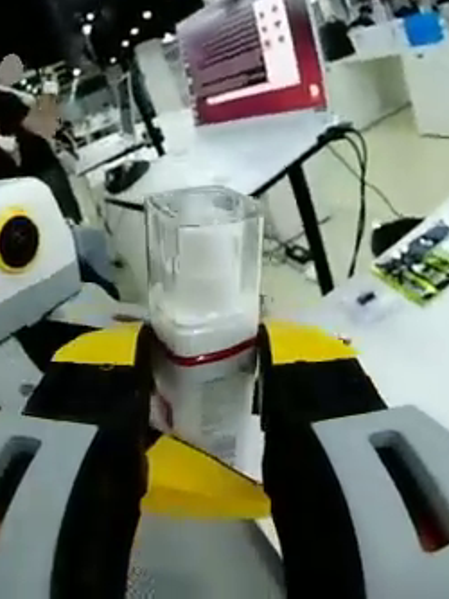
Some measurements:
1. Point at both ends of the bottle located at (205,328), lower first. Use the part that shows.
(206,465) and (204,187)
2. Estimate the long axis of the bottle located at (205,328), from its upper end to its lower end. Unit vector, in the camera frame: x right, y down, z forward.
x=-0.01, y=0.87, z=0.49
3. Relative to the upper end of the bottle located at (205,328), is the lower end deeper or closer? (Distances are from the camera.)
Deeper.
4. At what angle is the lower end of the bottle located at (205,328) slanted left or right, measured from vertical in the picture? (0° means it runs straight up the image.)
0°.
